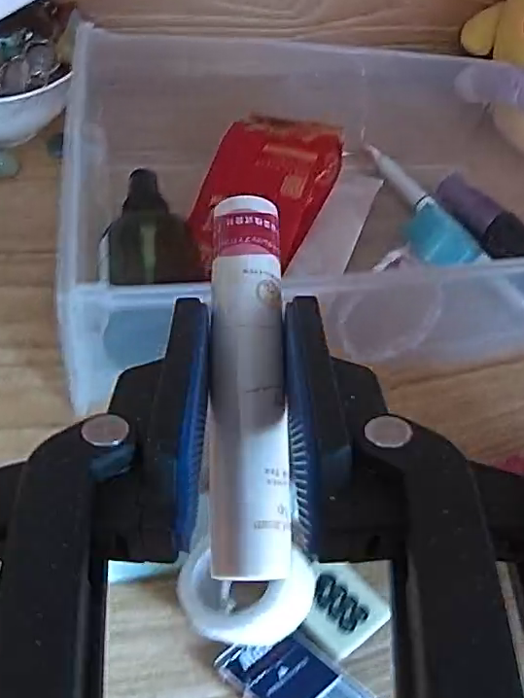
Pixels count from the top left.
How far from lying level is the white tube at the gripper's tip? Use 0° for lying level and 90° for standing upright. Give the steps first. Ends: lower (255,581); upper (242,195)
Axis, upper to lower (right, down, forward): [0.04, 0.97, -0.23]
Up: [0.17, -0.54, -0.83]
Result: 19°.
